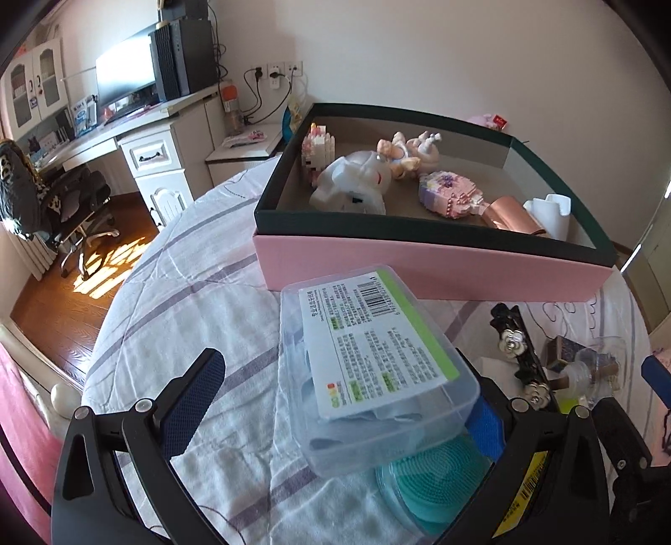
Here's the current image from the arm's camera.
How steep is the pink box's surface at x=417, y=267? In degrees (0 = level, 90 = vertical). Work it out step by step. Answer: Normal (right, down, forward): x=-0.05, y=0.74, z=-0.67
Up: x=0.03, y=-0.65, z=-0.76
Result: 89°
